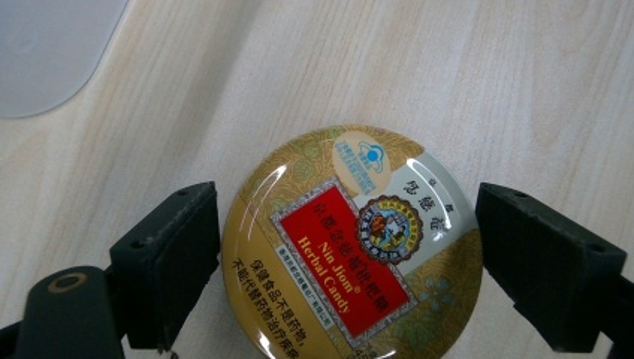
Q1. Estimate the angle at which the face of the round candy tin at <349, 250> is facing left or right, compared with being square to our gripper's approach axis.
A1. 2° right.

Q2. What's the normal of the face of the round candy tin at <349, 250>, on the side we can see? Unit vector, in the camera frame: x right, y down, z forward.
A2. x=0.03, y=-0.12, z=-0.99

